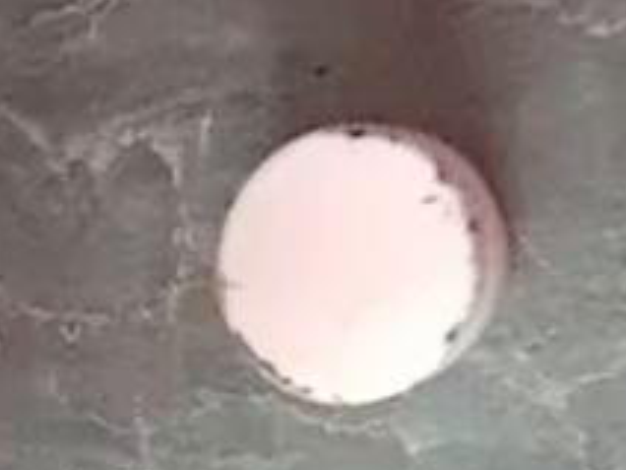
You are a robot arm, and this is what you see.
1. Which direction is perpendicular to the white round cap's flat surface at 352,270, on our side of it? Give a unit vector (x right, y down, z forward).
[-0.14, 0.01, -0.99]
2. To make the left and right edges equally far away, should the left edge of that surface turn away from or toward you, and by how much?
turn it toward me by 7 degrees
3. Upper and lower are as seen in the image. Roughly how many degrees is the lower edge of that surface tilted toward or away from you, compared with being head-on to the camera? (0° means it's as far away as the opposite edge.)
away from me by 1 degree
